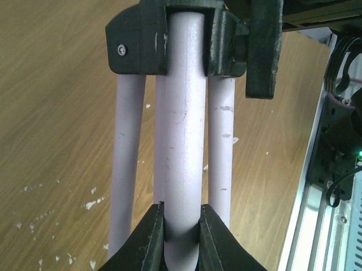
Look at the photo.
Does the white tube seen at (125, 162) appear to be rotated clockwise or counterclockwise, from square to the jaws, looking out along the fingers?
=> clockwise
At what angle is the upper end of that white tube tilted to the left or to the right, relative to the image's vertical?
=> to the right by 5 deg
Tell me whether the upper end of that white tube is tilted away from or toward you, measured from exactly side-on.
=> toward me
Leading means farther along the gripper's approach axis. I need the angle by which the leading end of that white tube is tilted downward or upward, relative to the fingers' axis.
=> upward by 74 deg
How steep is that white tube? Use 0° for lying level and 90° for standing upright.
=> 35 deg
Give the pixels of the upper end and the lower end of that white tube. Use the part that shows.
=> (133, 74) and (117, 258)
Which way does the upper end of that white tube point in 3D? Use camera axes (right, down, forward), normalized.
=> [0.13, -0.98, -0.16]
